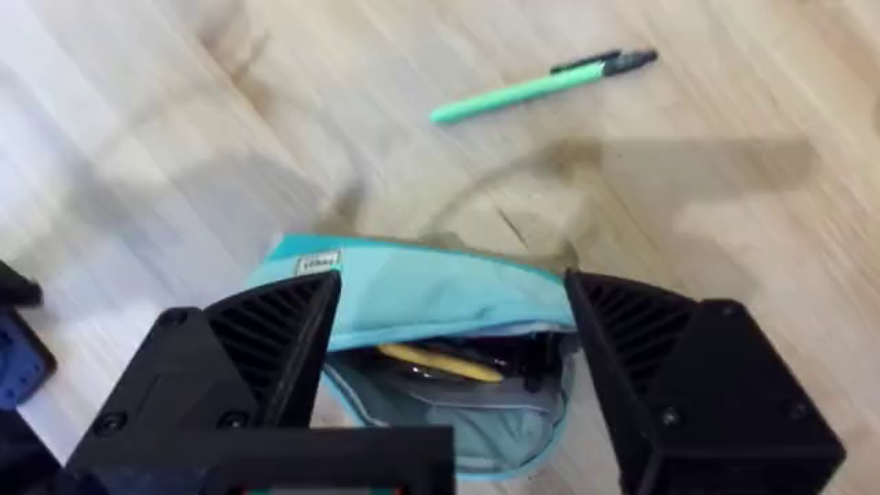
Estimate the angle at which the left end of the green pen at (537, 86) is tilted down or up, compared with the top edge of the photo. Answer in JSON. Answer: {"direction": "down", "degrees": 17}
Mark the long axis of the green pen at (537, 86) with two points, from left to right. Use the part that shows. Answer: (430, 119) and (656, 50)
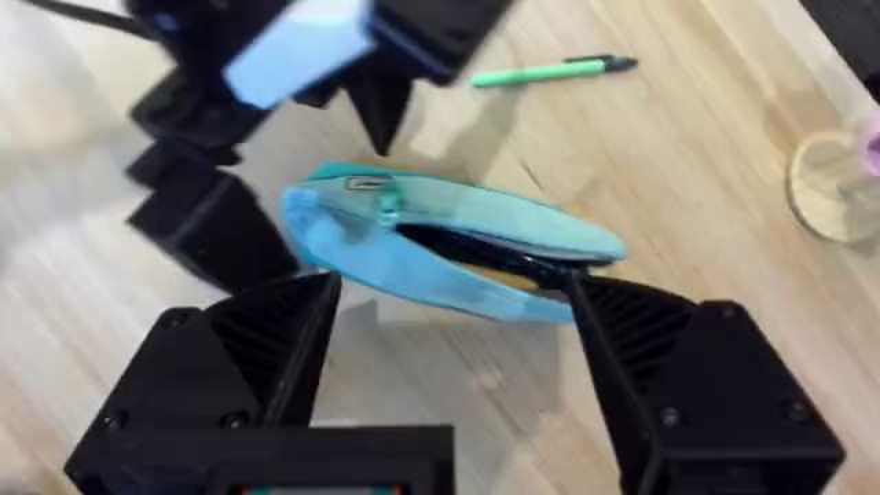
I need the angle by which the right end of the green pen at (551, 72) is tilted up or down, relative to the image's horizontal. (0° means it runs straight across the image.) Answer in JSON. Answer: {"direction": "up", "degrees": 8}
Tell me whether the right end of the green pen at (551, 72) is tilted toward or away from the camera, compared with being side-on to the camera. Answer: Away
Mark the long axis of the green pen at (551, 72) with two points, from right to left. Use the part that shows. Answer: (637, 59) and (472, 83)
